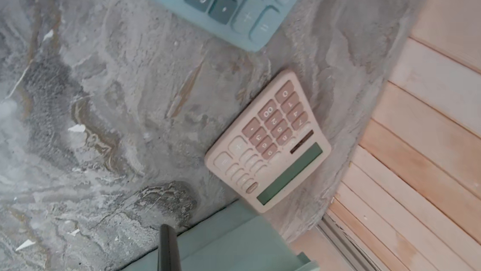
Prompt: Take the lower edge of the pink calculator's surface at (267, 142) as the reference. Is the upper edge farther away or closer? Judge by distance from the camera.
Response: Closer

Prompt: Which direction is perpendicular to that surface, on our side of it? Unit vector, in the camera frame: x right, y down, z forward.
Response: x=0.52, y=0.52, z=-0.68

